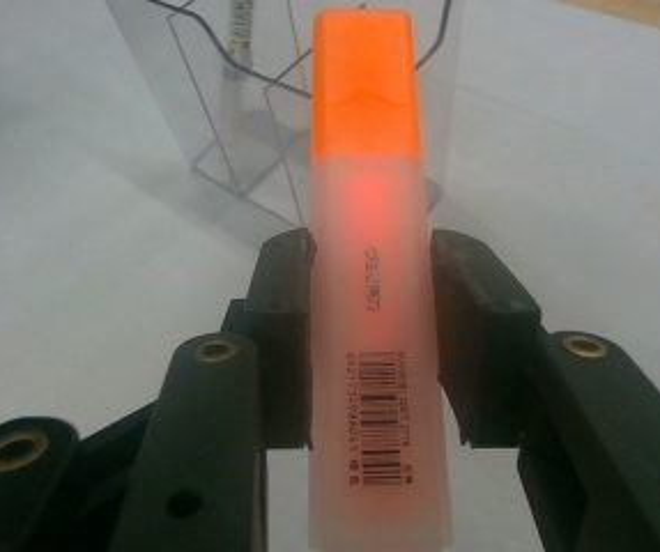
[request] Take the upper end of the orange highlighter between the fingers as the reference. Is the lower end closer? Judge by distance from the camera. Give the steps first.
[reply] Ends: lower [381, 551]; upper [359, 8]
Axis, upper to lower (right, down, forward): [0.02, 0.96, -0.27]
Result: yes
